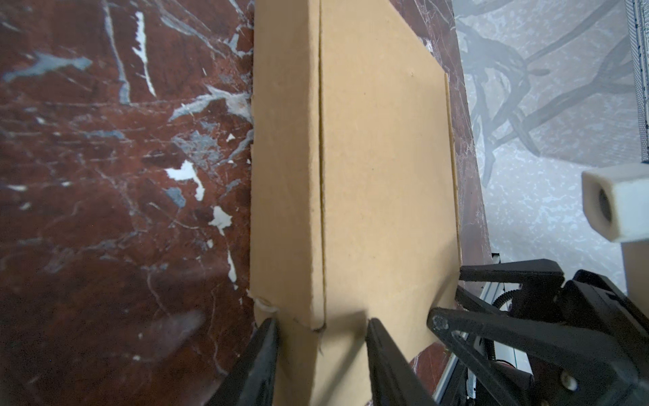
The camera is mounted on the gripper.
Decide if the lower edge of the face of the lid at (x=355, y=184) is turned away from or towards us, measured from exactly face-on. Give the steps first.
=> Normal (right, down, forward): [0.69, -0.09, -0.72]
Result: Towards
